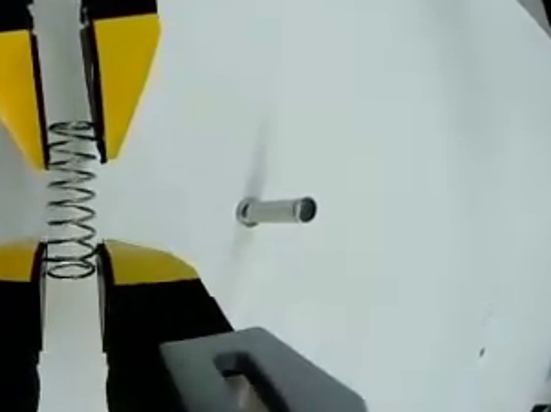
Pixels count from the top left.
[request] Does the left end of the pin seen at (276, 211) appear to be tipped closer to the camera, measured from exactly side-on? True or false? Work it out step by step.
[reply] Ends: left (236, 212); right (315, 209)
Axis, right to left (right, down, forward): [-0.53, 0.01, 0.85]
Result: False
